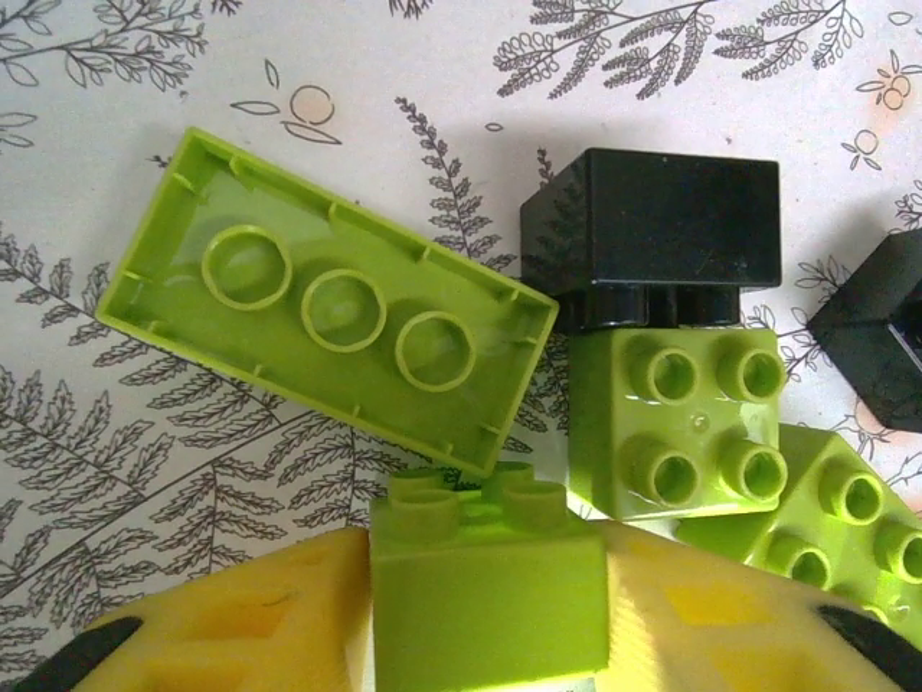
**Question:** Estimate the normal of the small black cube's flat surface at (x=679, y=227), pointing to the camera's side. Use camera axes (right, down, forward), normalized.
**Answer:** [0.18, 0.07, -0.98]

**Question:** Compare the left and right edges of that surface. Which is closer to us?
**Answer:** the left edge

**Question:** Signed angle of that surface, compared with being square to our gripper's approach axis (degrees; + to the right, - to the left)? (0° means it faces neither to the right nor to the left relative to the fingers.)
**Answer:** 12

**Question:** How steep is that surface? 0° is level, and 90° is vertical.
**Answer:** 5°

